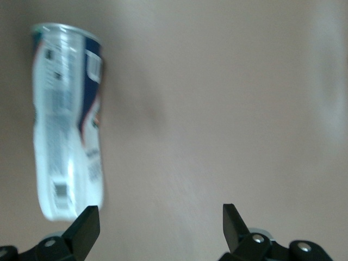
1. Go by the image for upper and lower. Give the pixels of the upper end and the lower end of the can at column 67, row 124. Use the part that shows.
column 66, row 25 and column 70, row 220
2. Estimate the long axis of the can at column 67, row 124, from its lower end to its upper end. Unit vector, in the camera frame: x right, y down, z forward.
(0.02, -1.00, -0.08)
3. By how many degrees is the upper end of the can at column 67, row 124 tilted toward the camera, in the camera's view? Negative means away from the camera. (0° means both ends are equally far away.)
3
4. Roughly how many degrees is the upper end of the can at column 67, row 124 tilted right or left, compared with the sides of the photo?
left by 1 deg
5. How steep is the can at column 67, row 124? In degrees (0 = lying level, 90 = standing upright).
0 deg
